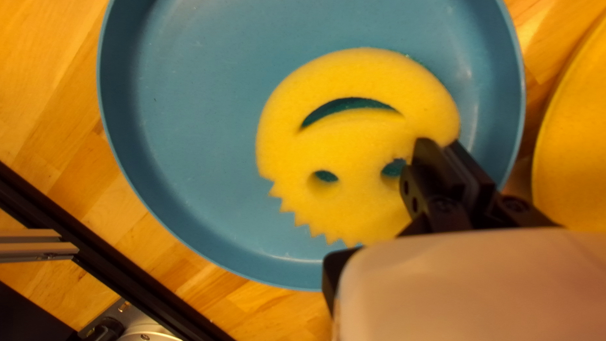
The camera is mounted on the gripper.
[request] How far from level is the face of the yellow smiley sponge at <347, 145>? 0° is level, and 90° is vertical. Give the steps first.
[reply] Normal (right, down, forward): (-0.16, 0.51, -0.85)
Up: (-0.16, 0.47, -0.87)
Result: 2 degrees
